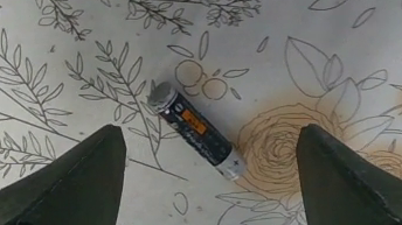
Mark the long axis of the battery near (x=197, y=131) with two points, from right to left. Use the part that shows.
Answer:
(x=241, y=174) and (x=153, y=88)
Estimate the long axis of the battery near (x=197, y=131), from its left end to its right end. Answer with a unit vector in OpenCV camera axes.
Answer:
(0.61, 0.62, 0.50)
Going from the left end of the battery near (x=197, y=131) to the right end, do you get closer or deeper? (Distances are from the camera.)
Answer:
Deeper
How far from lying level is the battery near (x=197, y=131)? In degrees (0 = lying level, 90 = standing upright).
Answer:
3 deg
